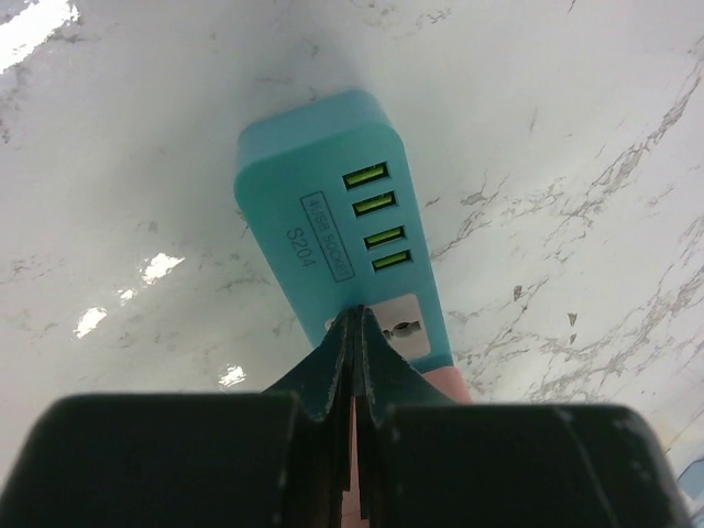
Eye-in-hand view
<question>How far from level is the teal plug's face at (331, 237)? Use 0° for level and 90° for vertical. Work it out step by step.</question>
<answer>Normal (right, down, forward): [0.24, 0.53, -0.81]
Up: [0.38, 0.48, -0.79]
Result: 9 degrees.</answer>
